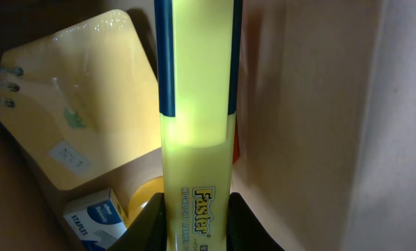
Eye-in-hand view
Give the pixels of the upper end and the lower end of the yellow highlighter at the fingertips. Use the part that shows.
(201, 0) and (198, 250)
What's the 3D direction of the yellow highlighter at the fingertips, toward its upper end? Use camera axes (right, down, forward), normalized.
[0.02, -0.93, -0.37]
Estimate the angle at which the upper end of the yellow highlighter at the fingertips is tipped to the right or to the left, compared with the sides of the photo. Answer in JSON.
{"direction": "right", "degrees": 1}
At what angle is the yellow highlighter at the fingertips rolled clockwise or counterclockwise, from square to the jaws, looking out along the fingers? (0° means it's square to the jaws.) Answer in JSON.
{"direction": "none", "degrees": 0}
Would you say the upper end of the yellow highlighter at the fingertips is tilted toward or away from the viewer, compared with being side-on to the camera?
Toward
